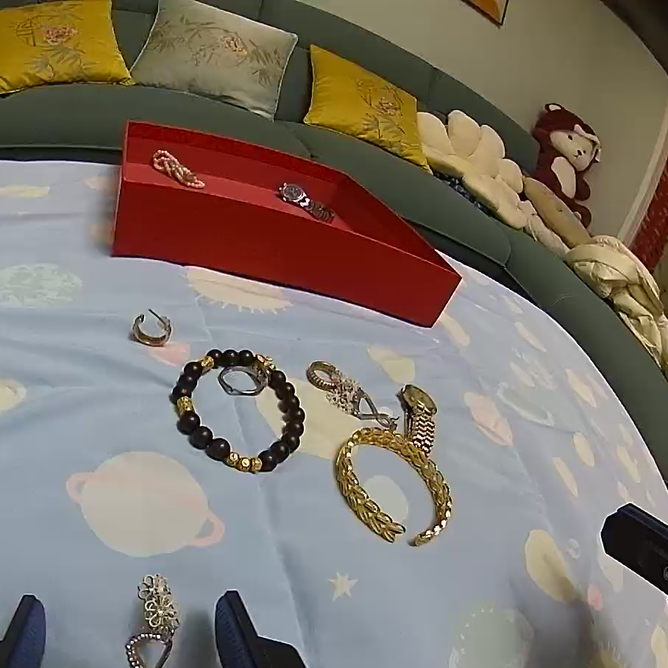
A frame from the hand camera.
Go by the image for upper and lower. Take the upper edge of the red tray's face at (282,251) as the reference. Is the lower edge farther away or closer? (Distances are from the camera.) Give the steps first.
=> Normal (right, down, forward): x=0.28, y=0.61, z=-0.74
Result: Farther away.
